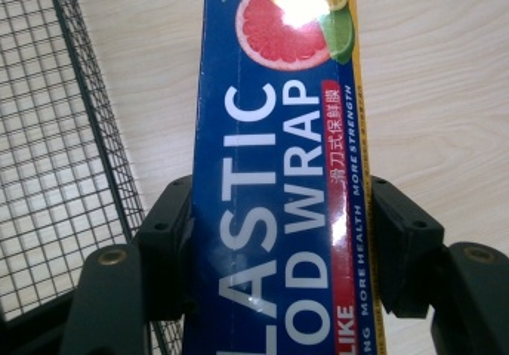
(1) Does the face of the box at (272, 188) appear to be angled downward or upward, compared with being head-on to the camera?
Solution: Up.
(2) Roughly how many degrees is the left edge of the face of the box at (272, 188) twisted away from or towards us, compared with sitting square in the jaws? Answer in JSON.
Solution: {"direction": "away", "degrees": 5}
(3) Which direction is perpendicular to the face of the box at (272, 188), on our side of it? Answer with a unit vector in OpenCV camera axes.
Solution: [-0.06, -0.27, -0.96]
